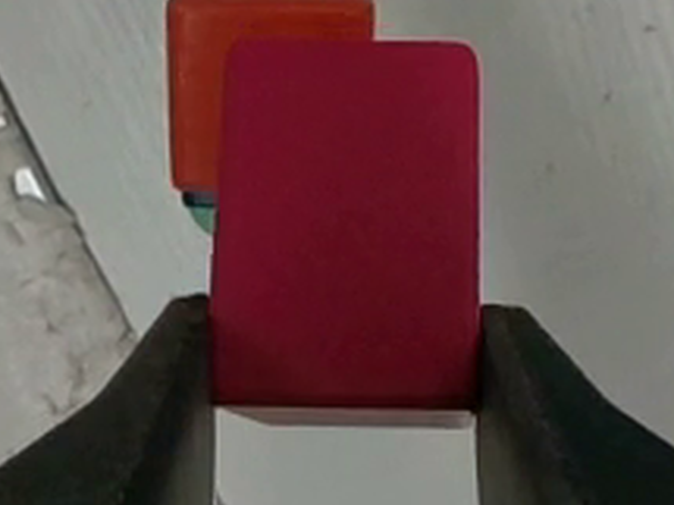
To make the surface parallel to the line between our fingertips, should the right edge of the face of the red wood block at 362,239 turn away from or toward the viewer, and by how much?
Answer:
0°
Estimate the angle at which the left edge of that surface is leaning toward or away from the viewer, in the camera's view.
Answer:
0°
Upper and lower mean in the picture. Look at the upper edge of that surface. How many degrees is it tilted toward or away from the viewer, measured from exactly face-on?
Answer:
8° away
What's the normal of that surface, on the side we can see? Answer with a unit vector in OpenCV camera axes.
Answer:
(-0.02, -0.13, -0.99)
